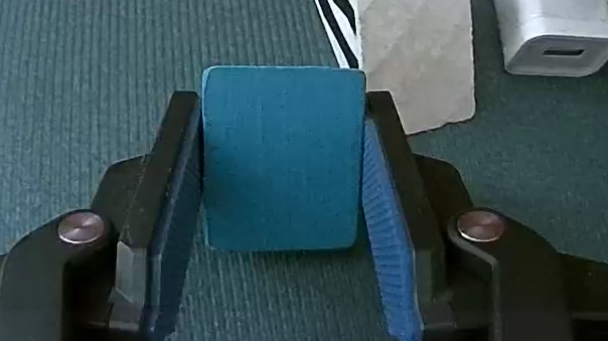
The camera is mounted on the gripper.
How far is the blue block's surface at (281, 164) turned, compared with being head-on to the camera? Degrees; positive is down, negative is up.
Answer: 23
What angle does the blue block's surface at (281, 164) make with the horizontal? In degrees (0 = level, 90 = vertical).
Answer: 45°
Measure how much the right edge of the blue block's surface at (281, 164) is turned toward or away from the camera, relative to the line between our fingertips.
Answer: 3° away from the camera
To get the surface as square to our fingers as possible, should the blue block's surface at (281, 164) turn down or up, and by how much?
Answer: turn it 12° down
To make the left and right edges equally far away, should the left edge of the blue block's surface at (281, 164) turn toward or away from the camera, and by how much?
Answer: turn it 3° away from the camera
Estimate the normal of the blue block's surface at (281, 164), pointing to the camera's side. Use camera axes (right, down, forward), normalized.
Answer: (0.09, 0.40, -0.91)
